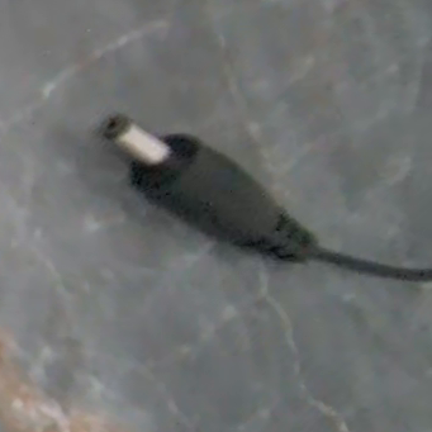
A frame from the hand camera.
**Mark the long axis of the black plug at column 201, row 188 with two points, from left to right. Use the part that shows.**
column 104, row 122 and column 310, row 261

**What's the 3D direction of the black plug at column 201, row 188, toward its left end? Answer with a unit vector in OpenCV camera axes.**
[-0.54, -0.50, -0.68]

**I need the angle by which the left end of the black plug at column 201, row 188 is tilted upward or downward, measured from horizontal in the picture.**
34° up.

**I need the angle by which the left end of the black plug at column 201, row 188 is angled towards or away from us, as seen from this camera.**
42° towards.

